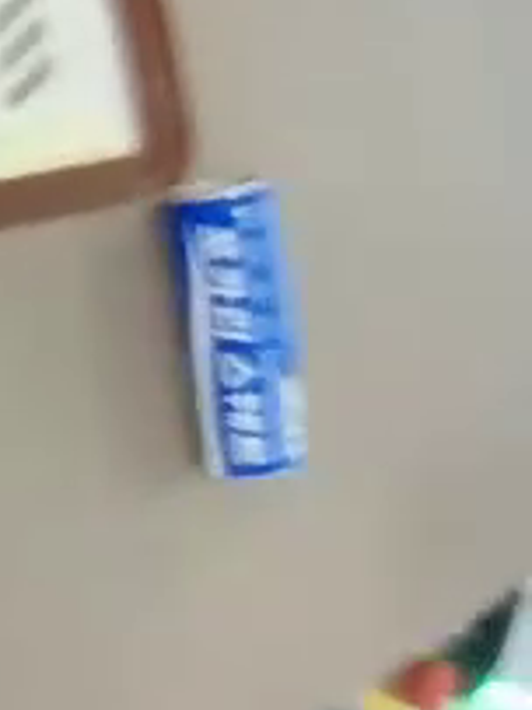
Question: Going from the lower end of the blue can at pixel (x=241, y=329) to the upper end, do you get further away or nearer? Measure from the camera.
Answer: Nearer

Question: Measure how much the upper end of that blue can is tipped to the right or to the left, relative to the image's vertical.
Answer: 8 degrees left

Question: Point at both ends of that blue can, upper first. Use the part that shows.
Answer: (x=216, y=181) and (x=258, y=478)

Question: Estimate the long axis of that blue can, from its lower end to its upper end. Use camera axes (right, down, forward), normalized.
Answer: x=-0.14, y=-0.97, z=-0.19

